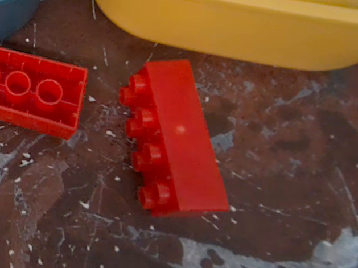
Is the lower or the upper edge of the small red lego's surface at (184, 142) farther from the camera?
Upper.
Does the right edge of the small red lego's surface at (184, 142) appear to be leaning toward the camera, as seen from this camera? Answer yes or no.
No.
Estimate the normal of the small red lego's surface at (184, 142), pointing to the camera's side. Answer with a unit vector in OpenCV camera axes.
x=0.38, y=-0.27, z=-0.88
